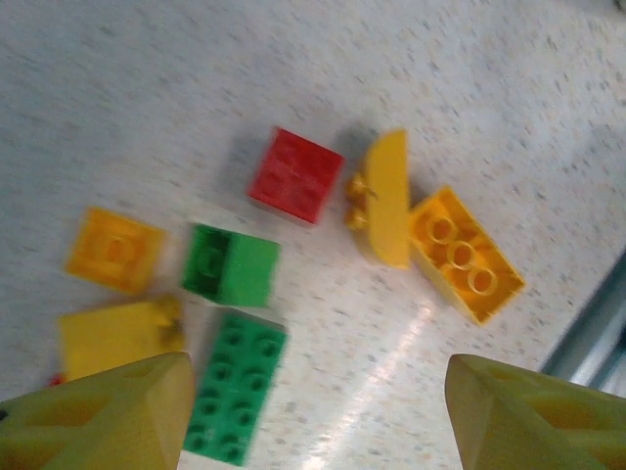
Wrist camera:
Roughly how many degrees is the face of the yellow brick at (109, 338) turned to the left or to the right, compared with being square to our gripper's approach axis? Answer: Right by 11°
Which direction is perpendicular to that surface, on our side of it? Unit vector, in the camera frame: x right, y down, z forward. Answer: [0.14, -0.02, -0.99]
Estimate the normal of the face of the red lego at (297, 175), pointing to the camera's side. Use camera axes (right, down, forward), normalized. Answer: [0.10, -0.04, -0.99]
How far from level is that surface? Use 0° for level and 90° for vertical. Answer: 1°
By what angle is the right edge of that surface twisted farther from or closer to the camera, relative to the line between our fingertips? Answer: Farther by 7°
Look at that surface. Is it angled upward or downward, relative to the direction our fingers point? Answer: Up
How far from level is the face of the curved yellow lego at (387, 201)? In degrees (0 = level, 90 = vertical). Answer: 2°
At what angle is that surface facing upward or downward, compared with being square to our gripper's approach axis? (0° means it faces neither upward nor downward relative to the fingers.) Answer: Up by 28°
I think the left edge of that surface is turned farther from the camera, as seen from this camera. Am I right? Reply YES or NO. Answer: NO
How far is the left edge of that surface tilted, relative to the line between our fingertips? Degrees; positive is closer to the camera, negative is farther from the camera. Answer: 9
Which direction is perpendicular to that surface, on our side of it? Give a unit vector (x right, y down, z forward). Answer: [0.14, -0.02, -0.99]
